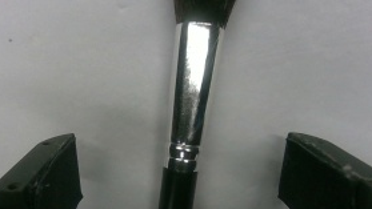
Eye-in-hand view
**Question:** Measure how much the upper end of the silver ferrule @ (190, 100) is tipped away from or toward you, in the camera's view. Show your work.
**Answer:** Ends: upper (198, 22); lower (182, 171)
Axis, lower to upper (right, down, forward): x=0.10, y=-0.99, z=0.04
Result: away by 3 degrees

